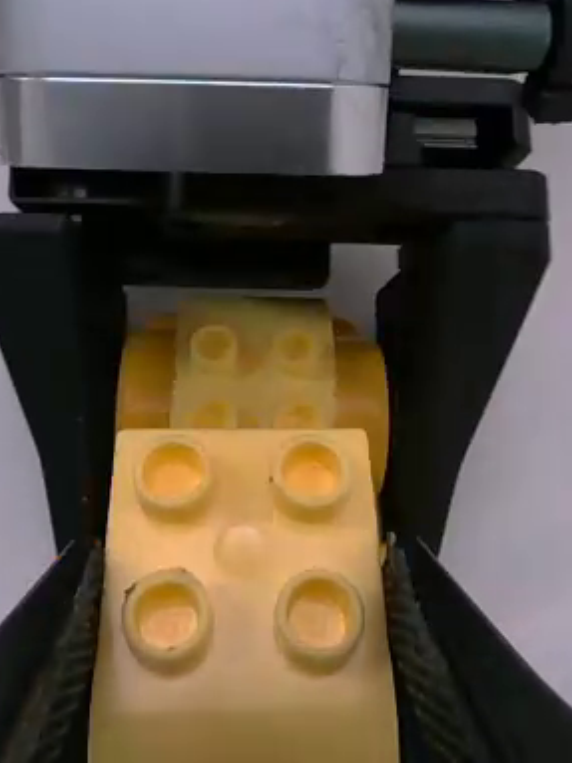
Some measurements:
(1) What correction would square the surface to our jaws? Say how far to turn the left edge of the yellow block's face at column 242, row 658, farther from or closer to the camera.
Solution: Turn it 2° farther from the camera
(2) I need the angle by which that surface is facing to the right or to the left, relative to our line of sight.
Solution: 2° right
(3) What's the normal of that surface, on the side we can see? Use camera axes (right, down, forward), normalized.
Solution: x=0.08, y=-0.43, z=-0.90
